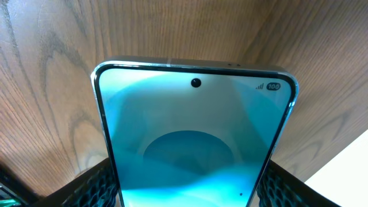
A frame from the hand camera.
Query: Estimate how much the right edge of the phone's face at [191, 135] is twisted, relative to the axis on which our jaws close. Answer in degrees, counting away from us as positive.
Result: -2
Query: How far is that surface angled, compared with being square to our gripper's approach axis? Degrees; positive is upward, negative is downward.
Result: -3
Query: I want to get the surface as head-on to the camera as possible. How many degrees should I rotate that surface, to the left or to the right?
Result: 0 deg
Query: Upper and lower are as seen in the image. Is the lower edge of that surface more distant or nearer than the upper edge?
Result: more distant
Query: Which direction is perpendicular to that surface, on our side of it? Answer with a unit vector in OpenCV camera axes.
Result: (-0.04, 0.48, -0.88)
